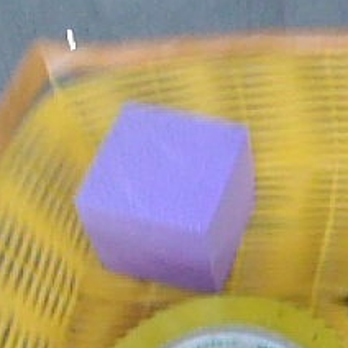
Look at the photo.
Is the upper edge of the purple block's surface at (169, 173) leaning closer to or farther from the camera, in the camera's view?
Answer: farther
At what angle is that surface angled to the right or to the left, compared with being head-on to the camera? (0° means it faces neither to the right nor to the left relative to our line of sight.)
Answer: 9° left
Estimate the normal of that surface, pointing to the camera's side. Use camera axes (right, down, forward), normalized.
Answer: (-0.12, -0.62, -0.77)
